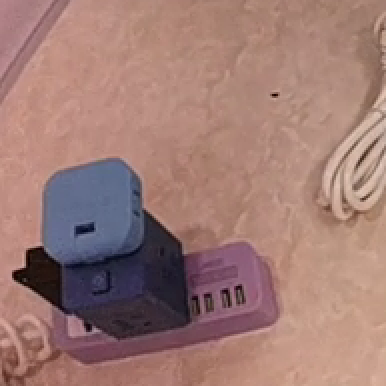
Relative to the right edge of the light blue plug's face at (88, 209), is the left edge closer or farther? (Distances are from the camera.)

Farther

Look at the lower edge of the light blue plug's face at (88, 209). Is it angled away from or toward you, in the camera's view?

Toward me

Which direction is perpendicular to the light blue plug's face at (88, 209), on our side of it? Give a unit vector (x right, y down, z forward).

[-0.40, -0.43, -0.81]

